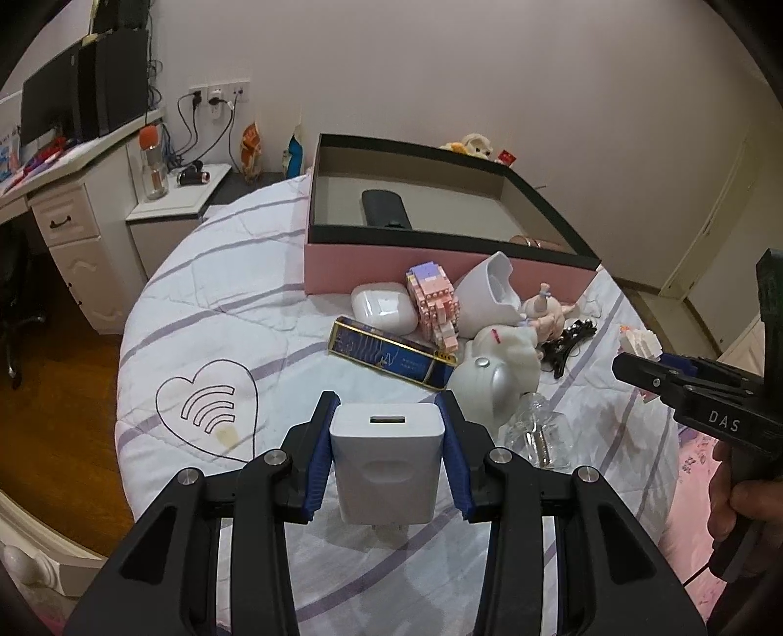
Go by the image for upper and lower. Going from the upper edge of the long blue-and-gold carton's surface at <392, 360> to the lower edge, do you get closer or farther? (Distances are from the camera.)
farther
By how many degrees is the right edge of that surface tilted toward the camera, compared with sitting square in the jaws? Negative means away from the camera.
7
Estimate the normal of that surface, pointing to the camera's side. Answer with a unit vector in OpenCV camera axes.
[-0.09, 0.24, -0.97]
